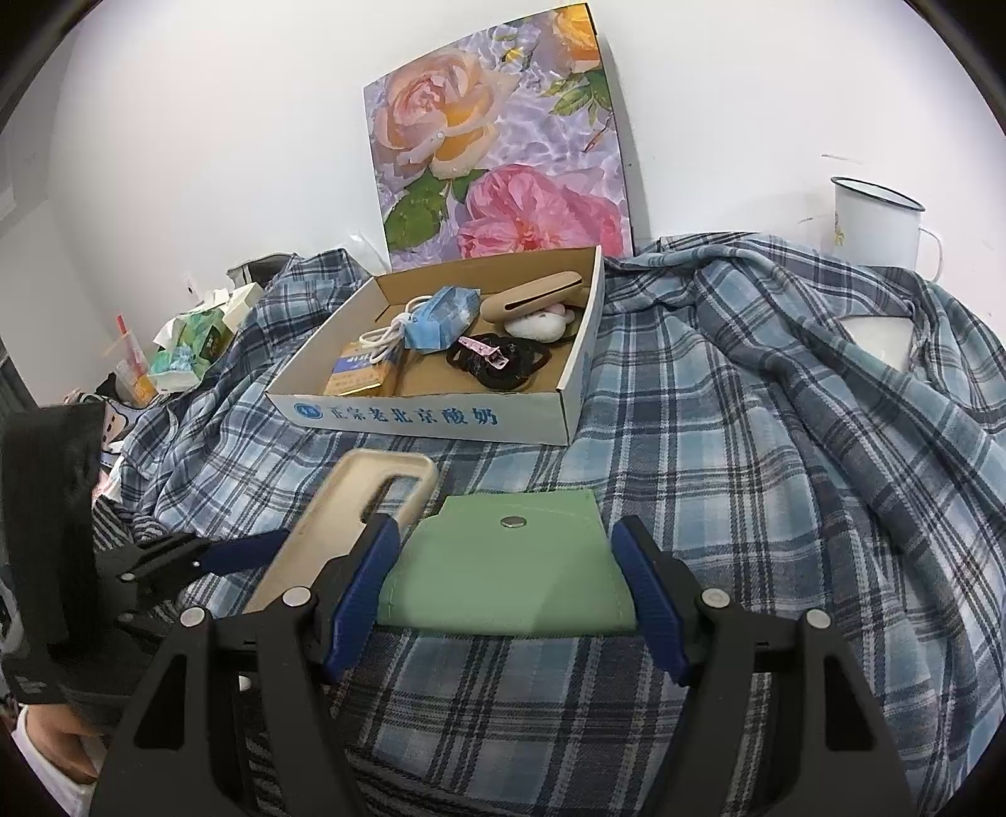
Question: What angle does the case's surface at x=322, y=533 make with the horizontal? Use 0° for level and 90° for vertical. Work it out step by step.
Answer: Normal (right, down, forward): [-0.02, -0.70, -0.71]
Up: [-0.27, -0.74, -0.62]
Result: 16°

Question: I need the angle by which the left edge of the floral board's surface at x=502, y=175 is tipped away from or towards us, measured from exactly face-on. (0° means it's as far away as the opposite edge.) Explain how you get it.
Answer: Normal (right, down, forward): [-0.46, 0.44, -0.77]
Result: 28° away

